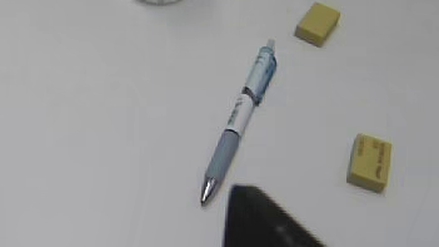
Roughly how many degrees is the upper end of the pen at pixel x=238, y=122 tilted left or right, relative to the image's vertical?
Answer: Right by 25 degrees
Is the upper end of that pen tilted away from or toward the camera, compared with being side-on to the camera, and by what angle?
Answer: Away by 38 degrees
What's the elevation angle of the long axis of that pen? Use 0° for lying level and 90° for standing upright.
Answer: 0 degrees
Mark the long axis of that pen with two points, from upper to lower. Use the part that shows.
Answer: x=275, y=41 and x=200, y=204
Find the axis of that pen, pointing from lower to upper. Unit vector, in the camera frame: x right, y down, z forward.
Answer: (0.35, -0.73, 0.59)
